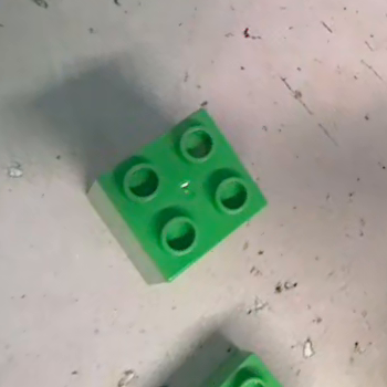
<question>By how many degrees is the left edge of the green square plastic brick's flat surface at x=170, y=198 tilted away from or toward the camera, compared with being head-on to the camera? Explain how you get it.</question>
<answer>Normal (right, down, forward): (0.16, -0.06, -0.98)
Result: toward by 8 deg</answer>
